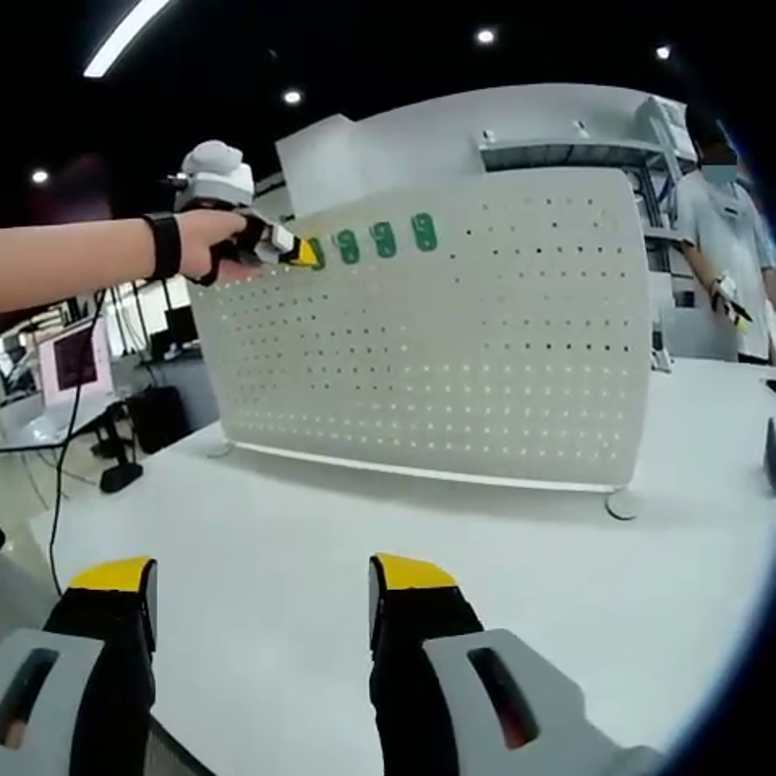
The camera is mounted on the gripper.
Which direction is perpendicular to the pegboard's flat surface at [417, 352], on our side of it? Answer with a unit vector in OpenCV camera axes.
[-0.36, 0.32, -0.88]
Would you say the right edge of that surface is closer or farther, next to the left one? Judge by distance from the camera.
closer
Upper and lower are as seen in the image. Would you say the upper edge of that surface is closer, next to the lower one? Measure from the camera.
yep
